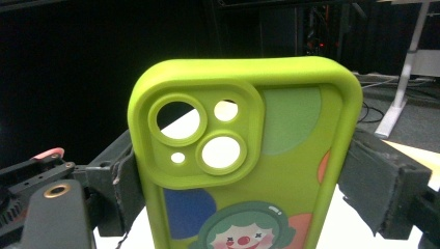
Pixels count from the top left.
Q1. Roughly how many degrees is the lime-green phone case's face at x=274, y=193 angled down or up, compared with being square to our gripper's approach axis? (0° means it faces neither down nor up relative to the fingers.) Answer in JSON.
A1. {"direction": "down", "degrees": 7}

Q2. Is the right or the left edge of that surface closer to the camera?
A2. the left edge

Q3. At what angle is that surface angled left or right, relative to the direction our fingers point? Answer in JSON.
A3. {"direction": "right", "degrees": 5}

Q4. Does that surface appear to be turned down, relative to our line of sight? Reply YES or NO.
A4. YES

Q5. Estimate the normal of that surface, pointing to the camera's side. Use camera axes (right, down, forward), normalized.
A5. [0.10, 0.41, -0.90]

